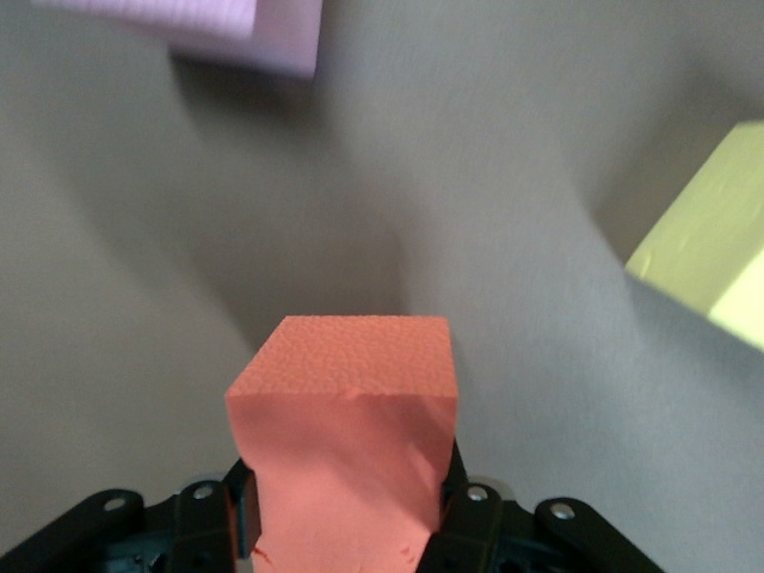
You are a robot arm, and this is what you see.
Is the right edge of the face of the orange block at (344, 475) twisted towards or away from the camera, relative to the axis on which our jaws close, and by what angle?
3 degrees towards.

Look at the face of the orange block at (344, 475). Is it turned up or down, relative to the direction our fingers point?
Down.

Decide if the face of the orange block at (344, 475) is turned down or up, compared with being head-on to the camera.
Down.

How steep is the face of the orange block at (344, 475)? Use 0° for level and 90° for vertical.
2 degrees.

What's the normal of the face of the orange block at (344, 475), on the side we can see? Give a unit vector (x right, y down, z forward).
[-0.07, 0.27, -0.96]

